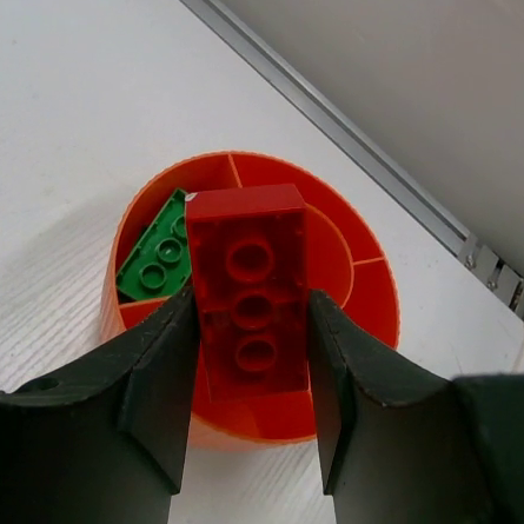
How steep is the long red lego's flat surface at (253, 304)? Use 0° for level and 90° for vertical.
53°.
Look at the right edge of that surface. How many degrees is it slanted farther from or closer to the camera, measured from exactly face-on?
Farther by 7°.
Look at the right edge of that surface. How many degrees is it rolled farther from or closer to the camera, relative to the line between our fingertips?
Farther by 8°.
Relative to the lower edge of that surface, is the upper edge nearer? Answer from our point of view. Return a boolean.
True
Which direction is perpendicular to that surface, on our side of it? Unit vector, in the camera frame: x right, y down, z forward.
x=0.12, y=0.44, z=-0.89
